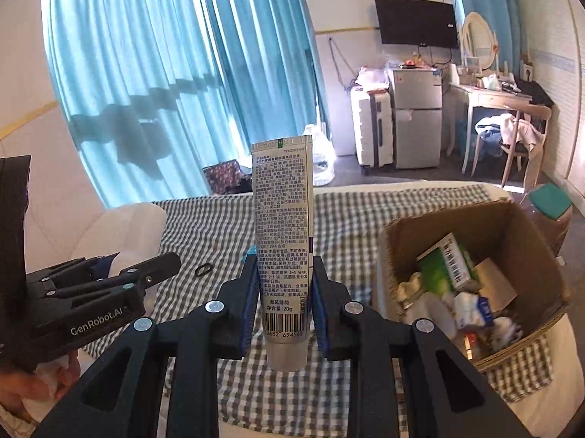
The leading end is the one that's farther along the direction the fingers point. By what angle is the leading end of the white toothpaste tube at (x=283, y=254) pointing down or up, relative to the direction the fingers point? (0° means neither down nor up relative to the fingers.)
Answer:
72 degrees up
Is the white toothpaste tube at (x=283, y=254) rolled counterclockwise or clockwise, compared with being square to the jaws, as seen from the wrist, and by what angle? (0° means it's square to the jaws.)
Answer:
2 degrees counterclockwise
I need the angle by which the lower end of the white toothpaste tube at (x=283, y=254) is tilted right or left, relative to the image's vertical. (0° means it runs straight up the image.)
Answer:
2 degrees right
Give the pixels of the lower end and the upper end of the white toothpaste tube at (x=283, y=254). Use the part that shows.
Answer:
(x=288, y=371) and (x=279, y=135)
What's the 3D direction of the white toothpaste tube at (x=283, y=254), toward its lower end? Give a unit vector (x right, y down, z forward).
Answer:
(0.04, 1.00, 0.03)
